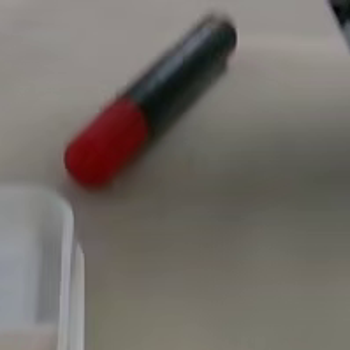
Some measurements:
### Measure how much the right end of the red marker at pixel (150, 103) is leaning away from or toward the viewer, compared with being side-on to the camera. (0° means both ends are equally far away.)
55 degrees away

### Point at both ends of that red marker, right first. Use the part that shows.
(232, 24) and (73, 177)

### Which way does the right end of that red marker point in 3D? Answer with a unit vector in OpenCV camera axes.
[0.42, -0.46, 0.78]

